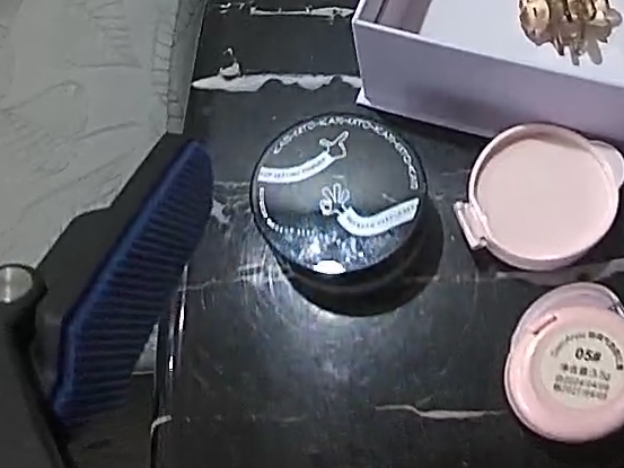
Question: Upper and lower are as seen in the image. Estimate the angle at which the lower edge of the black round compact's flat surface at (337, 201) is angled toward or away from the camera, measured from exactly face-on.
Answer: 22 degrees toward the camera

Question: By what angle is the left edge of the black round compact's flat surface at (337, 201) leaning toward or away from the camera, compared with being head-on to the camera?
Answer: 8 degrees away from the camera

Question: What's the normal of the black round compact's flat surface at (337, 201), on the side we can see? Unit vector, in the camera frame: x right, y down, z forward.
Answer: [-0.16, -0.33, -0.93]

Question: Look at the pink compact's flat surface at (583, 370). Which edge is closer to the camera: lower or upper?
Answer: the lower edge

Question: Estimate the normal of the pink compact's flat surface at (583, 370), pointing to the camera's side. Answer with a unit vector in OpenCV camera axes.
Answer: [-0.17, -0.34, -0.92]

